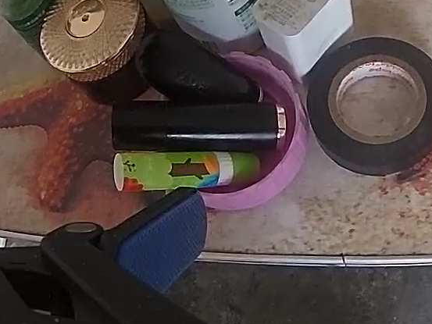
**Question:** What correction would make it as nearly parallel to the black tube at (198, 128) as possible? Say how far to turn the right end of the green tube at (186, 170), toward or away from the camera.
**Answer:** turn it 19 degrees toward the camera

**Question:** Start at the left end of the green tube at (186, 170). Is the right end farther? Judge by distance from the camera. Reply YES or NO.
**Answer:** YES

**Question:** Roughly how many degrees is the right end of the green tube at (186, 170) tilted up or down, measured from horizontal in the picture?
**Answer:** 2 degrees up

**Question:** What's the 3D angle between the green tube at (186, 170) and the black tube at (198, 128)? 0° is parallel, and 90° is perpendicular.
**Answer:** 19 degrees

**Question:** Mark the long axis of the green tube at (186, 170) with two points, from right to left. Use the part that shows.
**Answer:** (259, 167) and (113, 173)

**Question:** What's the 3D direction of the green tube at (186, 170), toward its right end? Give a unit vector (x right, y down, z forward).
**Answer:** x=0.91, y=-0.05, z=0.42

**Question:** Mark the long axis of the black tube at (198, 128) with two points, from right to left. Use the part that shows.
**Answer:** (285, 127) and (112, 127)

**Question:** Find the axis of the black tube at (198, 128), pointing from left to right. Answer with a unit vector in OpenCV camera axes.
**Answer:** x=1.00, y=-0.02, z=0.10

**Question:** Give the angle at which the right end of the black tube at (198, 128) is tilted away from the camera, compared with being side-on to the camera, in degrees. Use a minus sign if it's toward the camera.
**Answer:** 4

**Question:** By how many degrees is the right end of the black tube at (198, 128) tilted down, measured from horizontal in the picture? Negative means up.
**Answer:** 0

